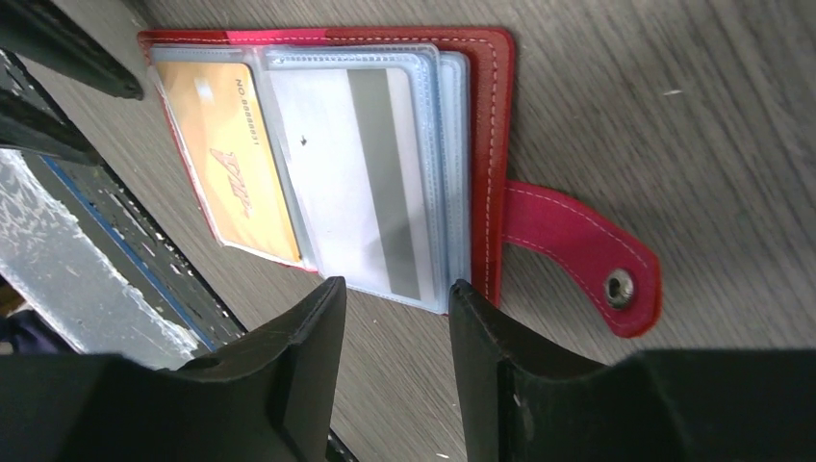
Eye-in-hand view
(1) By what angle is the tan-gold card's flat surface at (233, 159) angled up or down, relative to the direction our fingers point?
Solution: 14 degrees up
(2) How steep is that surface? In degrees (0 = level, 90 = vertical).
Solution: 2 degrees
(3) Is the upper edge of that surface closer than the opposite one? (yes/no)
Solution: Yes
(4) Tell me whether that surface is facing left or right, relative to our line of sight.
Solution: Left
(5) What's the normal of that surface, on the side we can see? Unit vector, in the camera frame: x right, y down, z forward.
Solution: [-0.51, 0.49, -0.71]
